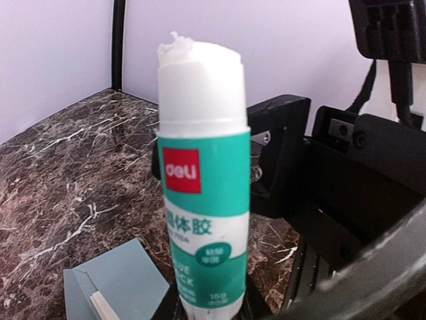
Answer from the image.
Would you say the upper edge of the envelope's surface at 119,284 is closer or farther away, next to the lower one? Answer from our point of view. farther away
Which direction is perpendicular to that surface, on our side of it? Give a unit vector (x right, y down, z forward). [0.19, -0.75, -0.64]
